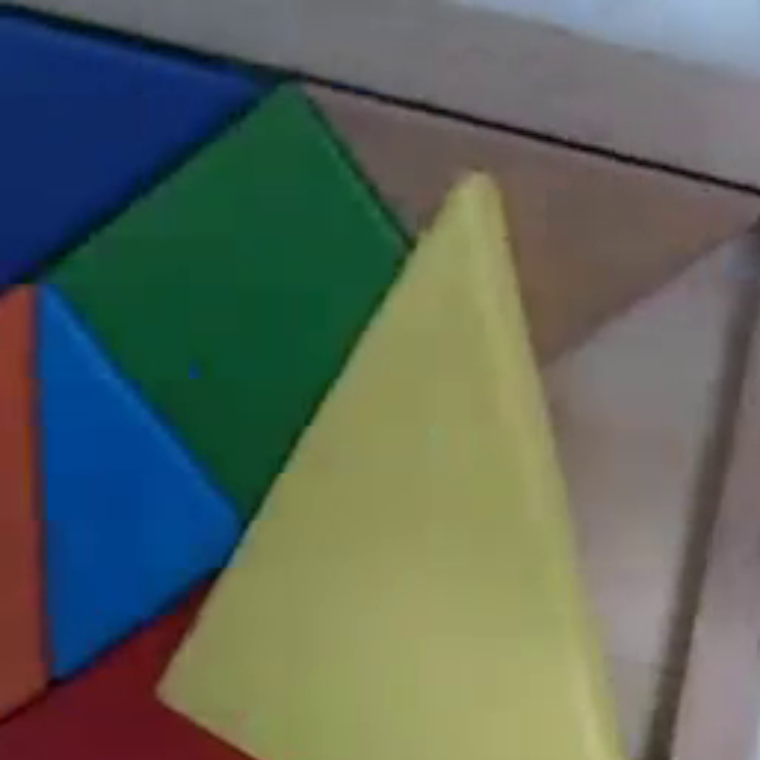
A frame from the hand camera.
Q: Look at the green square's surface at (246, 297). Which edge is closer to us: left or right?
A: the right edge
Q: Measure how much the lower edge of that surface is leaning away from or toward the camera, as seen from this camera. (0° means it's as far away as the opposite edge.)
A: away from the camera by 10°
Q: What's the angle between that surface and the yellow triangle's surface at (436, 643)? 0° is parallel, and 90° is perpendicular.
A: 4°
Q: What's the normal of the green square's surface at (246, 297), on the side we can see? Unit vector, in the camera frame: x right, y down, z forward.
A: x=-0.44, y=0.18, z=-0.88
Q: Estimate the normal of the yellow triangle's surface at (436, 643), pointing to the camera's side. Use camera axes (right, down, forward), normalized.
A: x=-0.48, y=0.24, z=-0.85
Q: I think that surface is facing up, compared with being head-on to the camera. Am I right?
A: nope
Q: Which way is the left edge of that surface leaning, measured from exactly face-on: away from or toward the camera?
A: away from the camera
